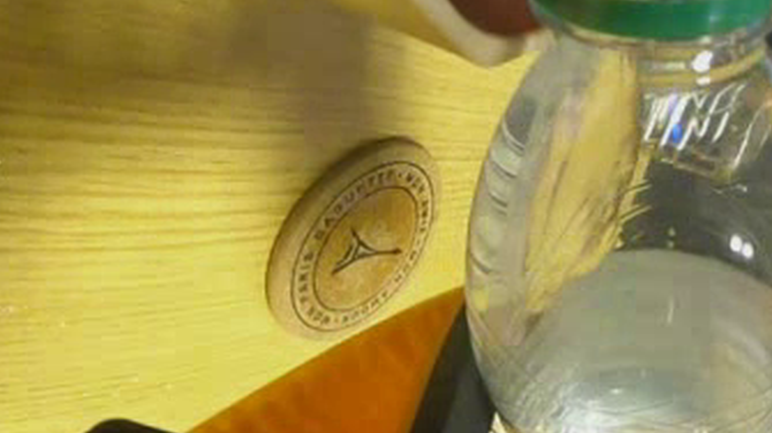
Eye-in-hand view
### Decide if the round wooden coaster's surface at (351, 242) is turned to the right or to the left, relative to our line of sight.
right

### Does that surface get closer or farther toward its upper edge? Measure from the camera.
closer

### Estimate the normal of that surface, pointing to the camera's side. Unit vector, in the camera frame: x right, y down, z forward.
x=0.76, y=0.41, z=-0.50

